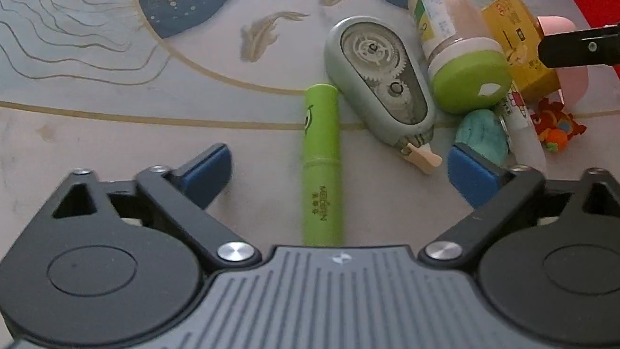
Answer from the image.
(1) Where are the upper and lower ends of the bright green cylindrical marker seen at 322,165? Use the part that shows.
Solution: 323,83 and 322,246
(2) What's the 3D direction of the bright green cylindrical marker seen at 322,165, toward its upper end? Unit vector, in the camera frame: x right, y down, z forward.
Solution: (0.02, -0.94, 0.34)
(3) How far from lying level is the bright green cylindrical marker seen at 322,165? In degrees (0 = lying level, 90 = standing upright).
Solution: 0 degrees.
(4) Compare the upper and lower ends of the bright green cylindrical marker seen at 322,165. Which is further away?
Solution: Upper.
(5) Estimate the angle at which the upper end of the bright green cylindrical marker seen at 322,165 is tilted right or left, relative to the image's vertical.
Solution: 0 degrees.
